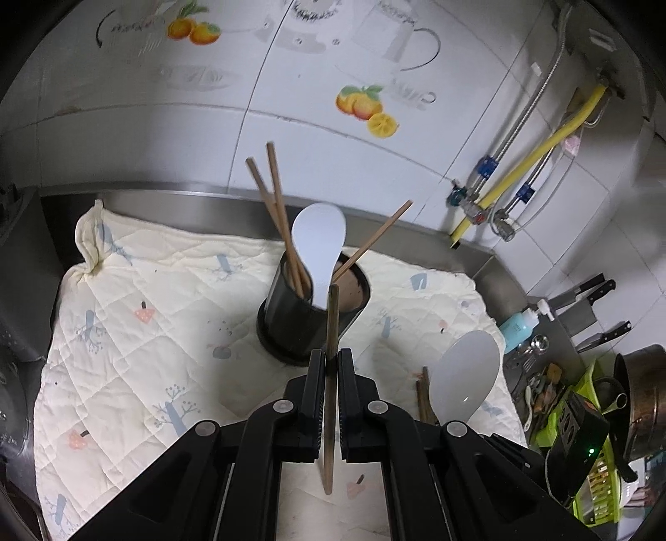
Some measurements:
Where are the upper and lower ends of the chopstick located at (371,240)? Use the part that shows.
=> (411,200) and (331,281)
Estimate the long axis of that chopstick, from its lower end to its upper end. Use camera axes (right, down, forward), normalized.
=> (0.70, -0.71, 0.05)
